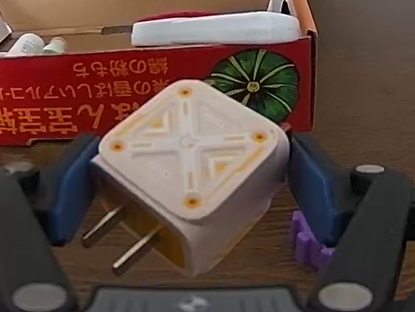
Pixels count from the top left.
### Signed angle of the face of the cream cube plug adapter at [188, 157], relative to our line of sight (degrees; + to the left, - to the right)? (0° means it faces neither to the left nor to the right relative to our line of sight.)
3

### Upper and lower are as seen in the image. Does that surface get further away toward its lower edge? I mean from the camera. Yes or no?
No

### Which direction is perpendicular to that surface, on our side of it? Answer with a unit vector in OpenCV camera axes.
(-0.01, -0.63, -0.77)

